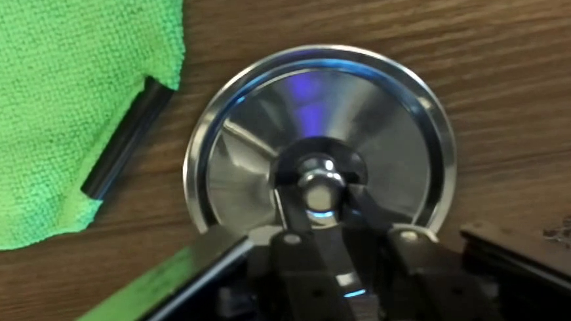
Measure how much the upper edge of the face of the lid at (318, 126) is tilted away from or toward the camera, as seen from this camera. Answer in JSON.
{"direction": "toward", "degrees": 14}
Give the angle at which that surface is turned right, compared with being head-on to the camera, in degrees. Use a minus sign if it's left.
5
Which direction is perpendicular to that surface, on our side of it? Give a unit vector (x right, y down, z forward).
(0.02, 0.30, -0.95)
